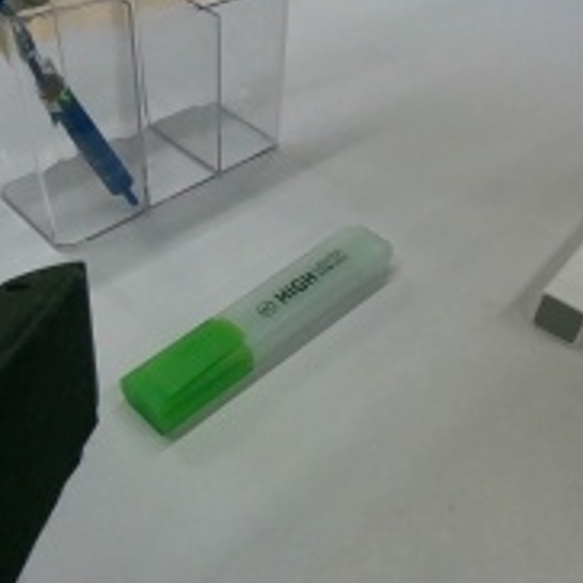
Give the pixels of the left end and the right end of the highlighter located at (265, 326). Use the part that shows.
(138, 414) and (386, 241)
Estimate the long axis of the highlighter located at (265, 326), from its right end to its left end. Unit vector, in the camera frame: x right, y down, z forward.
x=-0.70, y=0.47, z=-0.53
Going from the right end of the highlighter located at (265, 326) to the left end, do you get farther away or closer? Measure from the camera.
Closer
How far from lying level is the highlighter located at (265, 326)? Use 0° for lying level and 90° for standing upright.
0°
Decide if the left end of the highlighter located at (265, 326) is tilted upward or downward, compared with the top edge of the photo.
Down
